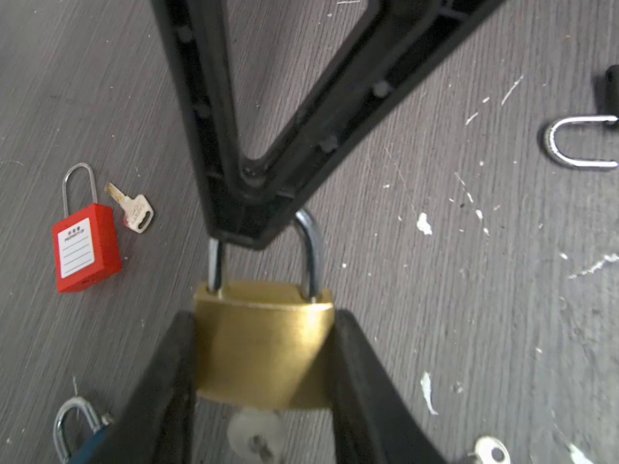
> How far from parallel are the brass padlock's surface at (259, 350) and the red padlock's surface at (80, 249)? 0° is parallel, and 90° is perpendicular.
29°.
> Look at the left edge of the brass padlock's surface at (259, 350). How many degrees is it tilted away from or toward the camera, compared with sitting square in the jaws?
Away from the camera by 6°.
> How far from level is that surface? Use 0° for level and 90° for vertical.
30°.
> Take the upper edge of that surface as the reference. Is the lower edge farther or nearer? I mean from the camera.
Farther.
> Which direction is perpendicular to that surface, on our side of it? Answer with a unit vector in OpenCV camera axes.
[0.03, 0.34, -0.94]
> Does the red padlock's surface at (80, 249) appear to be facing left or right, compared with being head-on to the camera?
Left.
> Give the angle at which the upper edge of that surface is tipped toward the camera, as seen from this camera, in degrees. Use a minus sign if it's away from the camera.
-9
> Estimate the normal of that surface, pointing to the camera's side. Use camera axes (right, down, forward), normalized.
[-0.18, -0.11, -0.98]
